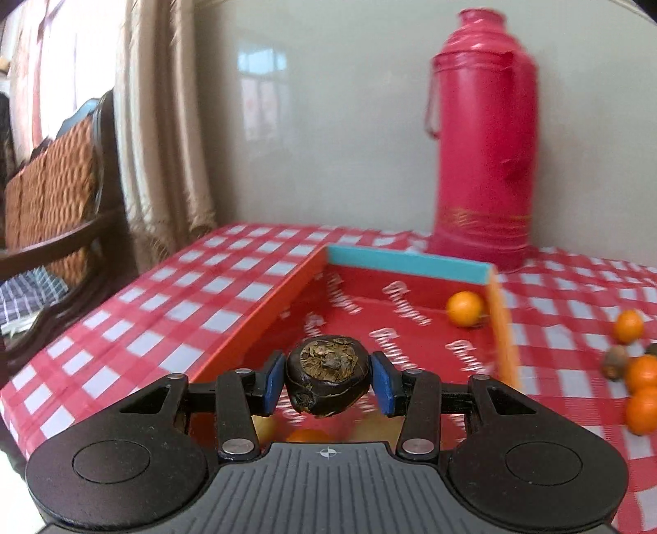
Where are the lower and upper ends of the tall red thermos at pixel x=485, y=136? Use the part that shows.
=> x=481, y=268 and x=468, y=7
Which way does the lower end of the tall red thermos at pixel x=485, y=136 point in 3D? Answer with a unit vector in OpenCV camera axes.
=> [0.11, 0.91, 0.40]
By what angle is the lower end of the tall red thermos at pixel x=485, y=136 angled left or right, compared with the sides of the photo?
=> Right by 3°.
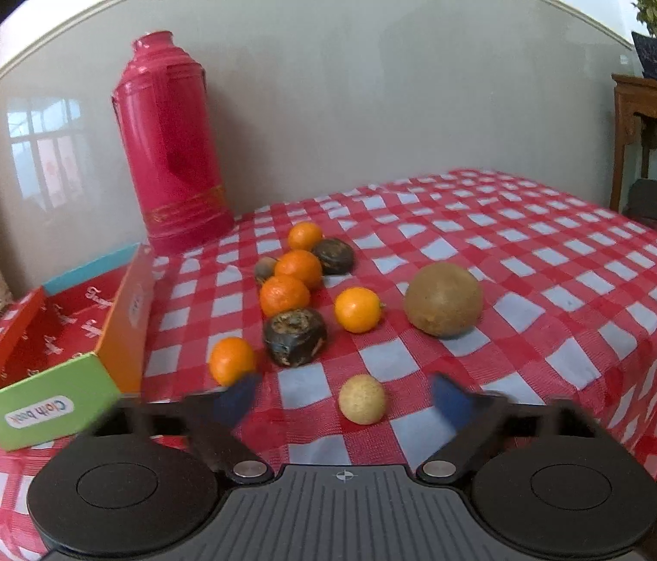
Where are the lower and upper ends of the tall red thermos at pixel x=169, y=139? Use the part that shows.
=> x=194, y=247 and x=156, y=31
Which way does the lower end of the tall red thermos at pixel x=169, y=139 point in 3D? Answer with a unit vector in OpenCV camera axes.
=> [0.11, 0.86, 0.49]
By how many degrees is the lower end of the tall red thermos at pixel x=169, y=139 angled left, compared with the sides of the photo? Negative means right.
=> -10
